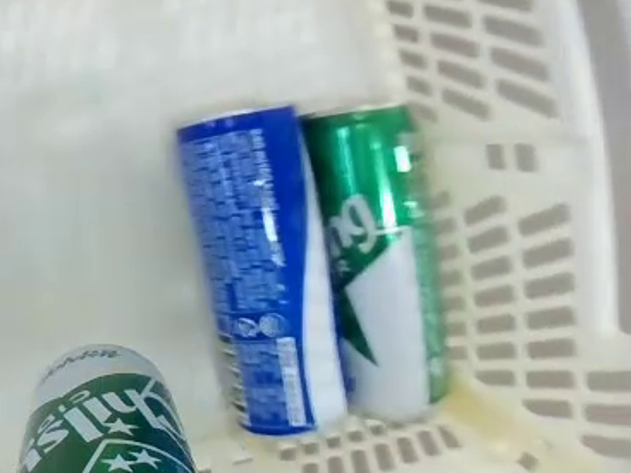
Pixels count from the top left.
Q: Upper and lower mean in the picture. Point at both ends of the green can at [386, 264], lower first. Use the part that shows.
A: [403, 420] and [356, 109]
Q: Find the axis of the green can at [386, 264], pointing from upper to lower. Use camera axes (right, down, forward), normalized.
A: (0.17, 0.98, 0.13)
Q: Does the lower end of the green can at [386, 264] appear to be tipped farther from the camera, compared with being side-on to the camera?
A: yes
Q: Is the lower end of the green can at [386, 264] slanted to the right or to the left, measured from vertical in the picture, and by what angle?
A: 8° to the right
